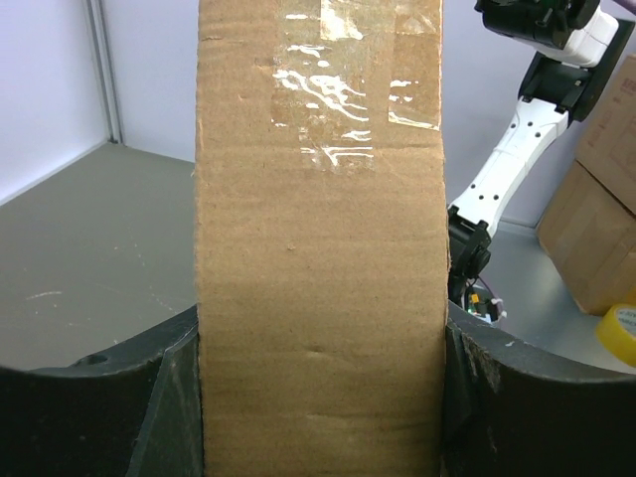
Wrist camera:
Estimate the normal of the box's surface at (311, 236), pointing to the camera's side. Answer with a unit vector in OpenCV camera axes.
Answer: (0.05, 0.03, -1.00)
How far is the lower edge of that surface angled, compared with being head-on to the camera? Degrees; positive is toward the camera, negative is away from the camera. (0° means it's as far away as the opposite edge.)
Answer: -1
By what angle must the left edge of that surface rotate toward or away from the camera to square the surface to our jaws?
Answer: Turn it 5 deg away from the camera
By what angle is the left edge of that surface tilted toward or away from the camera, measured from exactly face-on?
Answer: 2 deg toward
